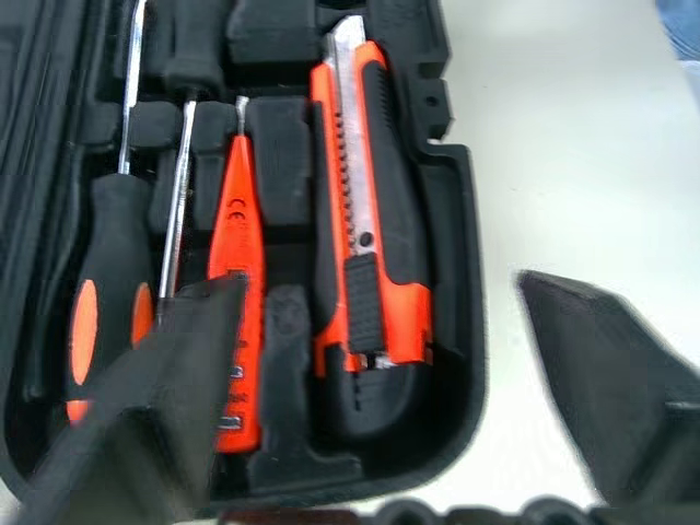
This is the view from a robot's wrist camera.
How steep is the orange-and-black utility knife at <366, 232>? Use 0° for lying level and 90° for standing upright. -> 1°
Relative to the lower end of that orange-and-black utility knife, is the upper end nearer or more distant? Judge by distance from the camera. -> more distant
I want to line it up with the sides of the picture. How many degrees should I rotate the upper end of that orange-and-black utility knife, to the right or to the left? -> turn it 5° right
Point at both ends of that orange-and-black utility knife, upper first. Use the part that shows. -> <347, 16> and <384, 436>
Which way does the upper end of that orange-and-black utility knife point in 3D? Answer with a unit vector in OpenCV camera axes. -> (-0.07, -0.94, 0.34)
